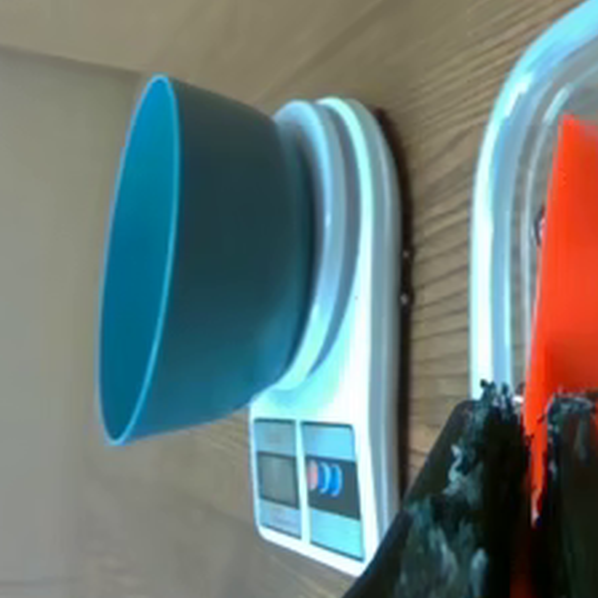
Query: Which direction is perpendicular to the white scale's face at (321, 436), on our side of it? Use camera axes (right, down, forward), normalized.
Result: (-0.94, 0.07, -0.35)
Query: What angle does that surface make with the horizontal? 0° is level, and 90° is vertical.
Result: 8°
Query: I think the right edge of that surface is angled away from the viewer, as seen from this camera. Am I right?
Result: No
